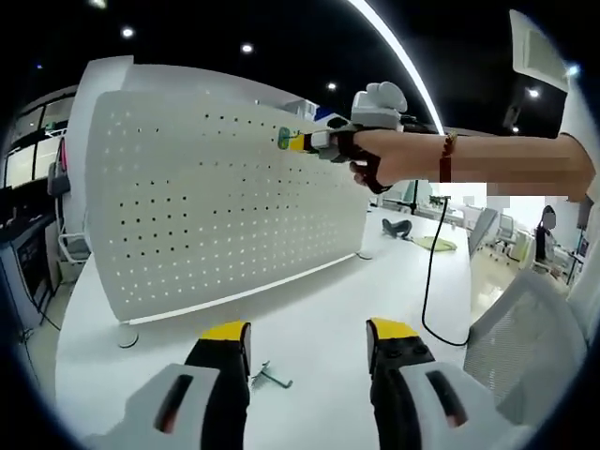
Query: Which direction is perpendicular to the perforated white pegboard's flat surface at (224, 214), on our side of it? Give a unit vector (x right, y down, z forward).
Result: x=0.67, y=0.24, z=-0.70
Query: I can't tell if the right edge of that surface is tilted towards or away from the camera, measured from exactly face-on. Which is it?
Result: Away.
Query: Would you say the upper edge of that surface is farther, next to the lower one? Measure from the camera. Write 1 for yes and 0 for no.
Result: 0
